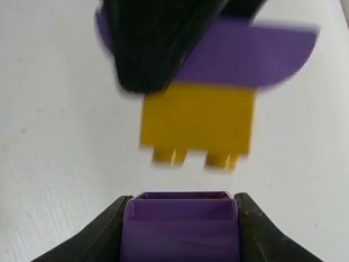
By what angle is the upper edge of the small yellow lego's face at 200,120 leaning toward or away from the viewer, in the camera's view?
1° toward
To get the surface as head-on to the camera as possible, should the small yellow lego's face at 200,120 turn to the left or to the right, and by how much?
turn it 2° right
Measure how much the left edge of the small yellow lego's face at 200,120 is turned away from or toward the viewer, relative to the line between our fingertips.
2° away
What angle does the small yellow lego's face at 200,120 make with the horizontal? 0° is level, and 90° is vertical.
36°
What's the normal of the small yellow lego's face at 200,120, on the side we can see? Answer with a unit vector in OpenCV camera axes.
x=-0.10, y=0.05, z=-0.99
